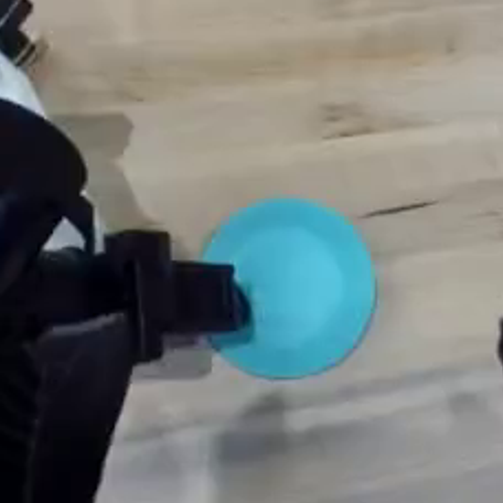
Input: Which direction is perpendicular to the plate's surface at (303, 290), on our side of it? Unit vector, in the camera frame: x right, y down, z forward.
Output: x=0.02, y=-0.28, z=-0.96
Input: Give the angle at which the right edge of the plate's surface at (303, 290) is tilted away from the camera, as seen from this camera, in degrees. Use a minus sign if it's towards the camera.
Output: 5
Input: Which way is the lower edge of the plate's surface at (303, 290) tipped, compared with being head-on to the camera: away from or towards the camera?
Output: Towards
